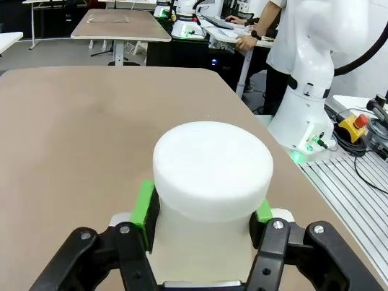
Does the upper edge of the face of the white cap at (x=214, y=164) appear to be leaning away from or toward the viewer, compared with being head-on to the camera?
Away.
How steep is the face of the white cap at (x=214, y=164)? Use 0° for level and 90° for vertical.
6°.
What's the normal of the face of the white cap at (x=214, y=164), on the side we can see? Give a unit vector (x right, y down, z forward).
x=0.04, y=-0.79, z=-0.61
